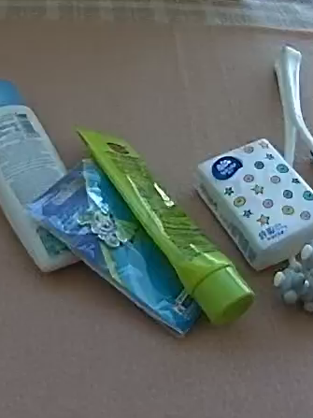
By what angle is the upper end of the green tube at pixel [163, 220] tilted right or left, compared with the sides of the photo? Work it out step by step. Ends: upper [86, 123]; lower [239, 316]
Result: left by 38°
